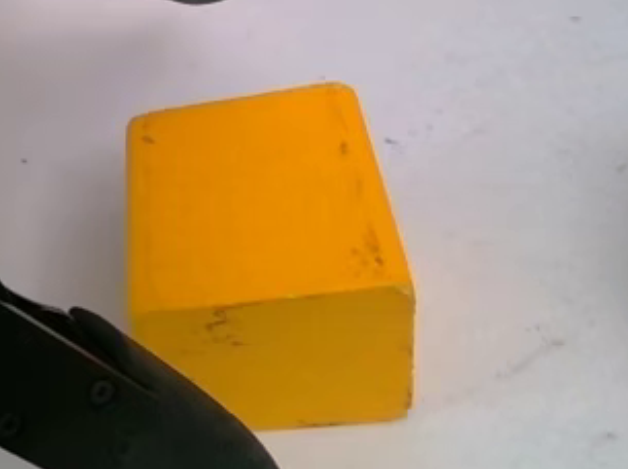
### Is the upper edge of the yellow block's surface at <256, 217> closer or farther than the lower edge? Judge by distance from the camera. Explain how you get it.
Normal (right, down, forward): [-0.09, -0.56, -0.83]
Result: Farther.

